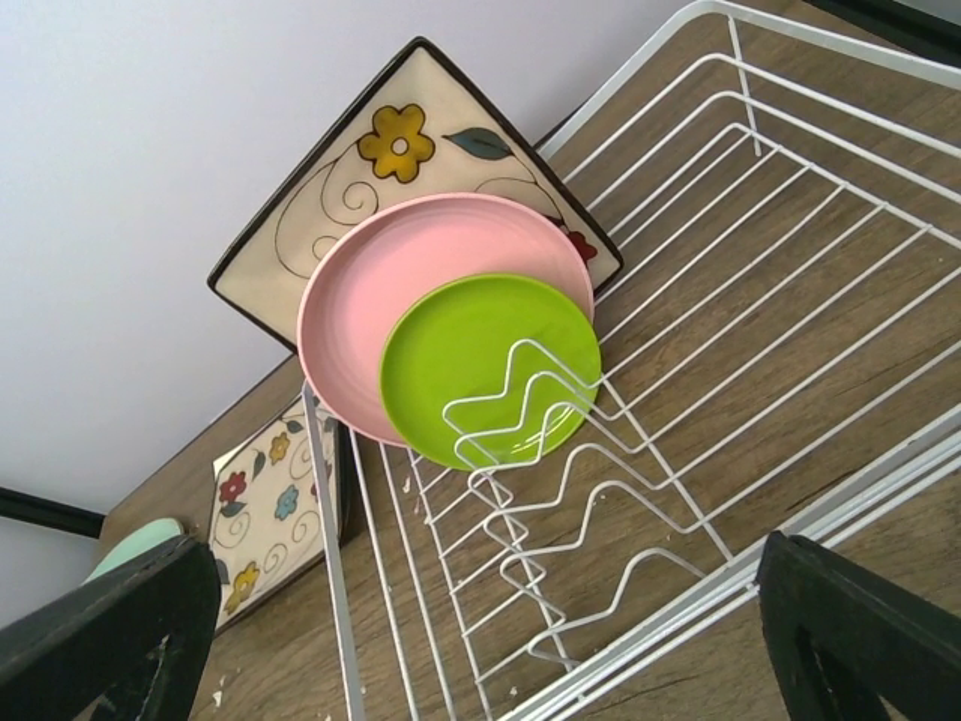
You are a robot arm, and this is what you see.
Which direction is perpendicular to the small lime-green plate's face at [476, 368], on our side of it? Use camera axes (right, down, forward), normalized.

[0.05, 0.37, -0.93]

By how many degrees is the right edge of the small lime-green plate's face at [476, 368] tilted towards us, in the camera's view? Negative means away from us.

-3

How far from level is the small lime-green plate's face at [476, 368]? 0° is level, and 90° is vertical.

66°

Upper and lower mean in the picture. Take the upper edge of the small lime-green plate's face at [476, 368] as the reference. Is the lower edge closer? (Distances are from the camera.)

nope

